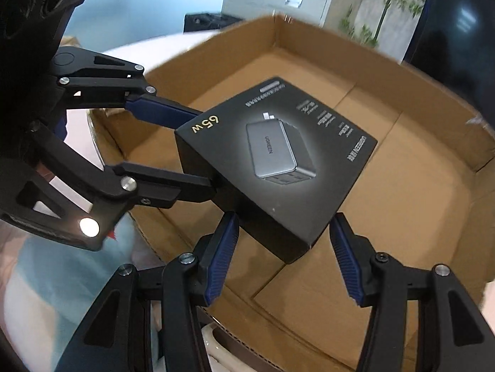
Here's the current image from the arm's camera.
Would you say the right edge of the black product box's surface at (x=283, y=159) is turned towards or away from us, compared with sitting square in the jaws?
Away
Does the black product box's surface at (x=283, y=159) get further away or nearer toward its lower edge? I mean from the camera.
Nearer
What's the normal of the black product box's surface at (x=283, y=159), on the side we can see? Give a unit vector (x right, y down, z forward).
(0.05, -0.48, -0.87)
